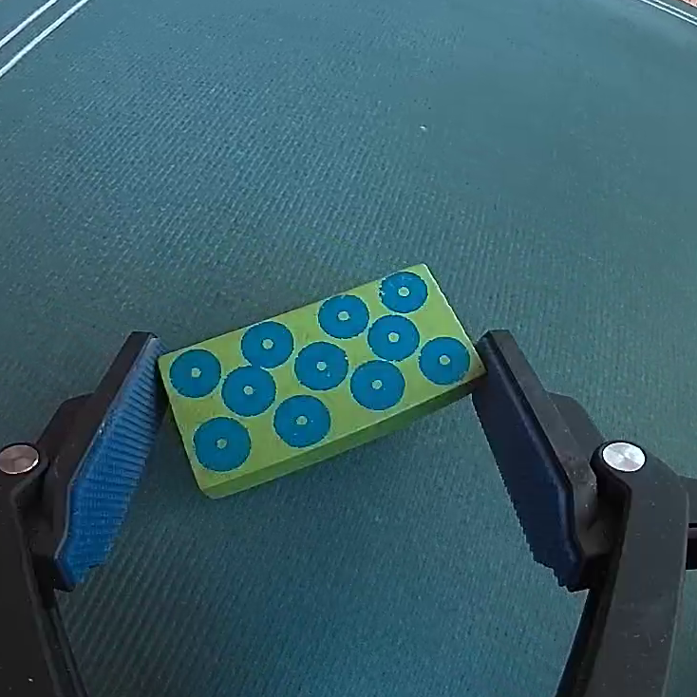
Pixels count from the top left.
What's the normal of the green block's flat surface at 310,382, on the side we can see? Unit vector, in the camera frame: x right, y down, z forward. [0.04, -0.37, -0.93]
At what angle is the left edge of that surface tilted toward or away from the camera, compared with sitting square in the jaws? 0°
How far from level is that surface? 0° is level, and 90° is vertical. 9°
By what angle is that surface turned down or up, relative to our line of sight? up by 19°
